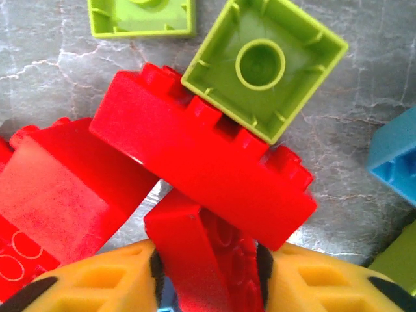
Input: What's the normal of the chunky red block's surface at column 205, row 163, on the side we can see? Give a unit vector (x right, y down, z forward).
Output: x=-0.11, y=0.26, z=-0.96
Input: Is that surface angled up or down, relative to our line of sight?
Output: Down.
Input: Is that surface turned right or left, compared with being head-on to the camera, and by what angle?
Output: Left by 7°.
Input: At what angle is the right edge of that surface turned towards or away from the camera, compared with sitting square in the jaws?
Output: Towards by 6°.
